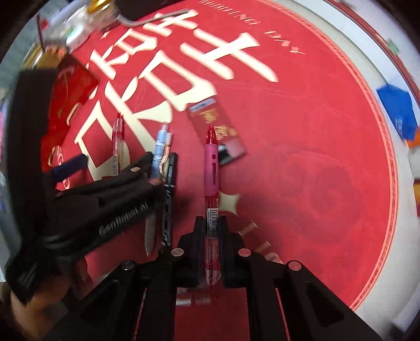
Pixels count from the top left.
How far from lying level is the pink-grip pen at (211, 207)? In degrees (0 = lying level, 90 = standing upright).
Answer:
2 deg
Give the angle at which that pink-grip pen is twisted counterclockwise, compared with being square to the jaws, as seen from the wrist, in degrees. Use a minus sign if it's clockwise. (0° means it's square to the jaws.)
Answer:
1
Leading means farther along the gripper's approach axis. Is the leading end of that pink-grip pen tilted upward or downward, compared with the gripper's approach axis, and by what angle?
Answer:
up by 69 deg
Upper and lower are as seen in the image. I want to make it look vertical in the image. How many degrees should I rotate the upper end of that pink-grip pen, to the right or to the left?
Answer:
turn it right by 1 deg
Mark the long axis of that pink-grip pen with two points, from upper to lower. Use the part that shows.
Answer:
(210, 125) and (213, 288)
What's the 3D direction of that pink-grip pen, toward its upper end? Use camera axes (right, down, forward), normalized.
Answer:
x=-0.02, y=-0.99, z=0.16
